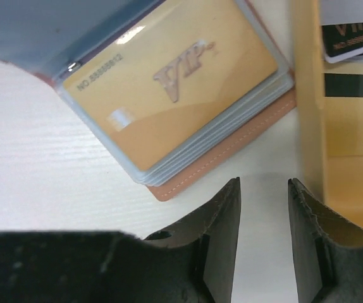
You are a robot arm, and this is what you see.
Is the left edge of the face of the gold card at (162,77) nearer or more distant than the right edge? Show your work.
Normal (right, down, forward): [-0.15, 0.23, -0.96]
Result: more distant
